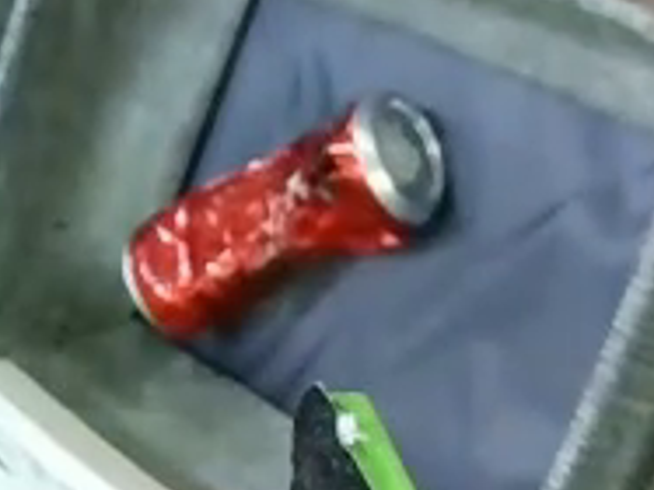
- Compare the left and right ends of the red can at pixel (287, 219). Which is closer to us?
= right
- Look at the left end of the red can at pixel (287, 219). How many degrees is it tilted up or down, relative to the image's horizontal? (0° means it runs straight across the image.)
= down by 24°
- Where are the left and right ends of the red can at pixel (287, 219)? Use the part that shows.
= (127, 289) and (446, 147)
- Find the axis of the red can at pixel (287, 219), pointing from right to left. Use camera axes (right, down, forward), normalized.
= x=-0.84, y=0.35, z=0.42
